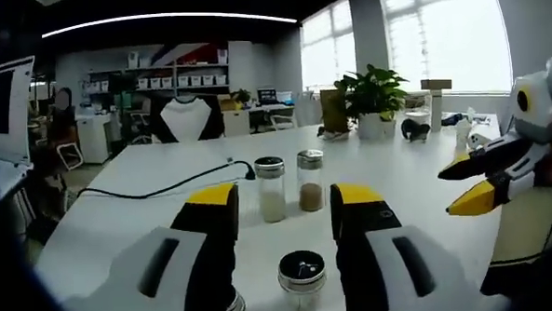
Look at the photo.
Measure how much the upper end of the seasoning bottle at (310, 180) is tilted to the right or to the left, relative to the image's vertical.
2 degrees left
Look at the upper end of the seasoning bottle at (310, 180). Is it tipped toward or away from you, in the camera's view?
toward
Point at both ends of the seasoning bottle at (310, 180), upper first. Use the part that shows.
(309, 150) and (310, 210)
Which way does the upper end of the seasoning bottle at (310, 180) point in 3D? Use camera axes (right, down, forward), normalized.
x=-0.07, y=-0.94, z=-0.32
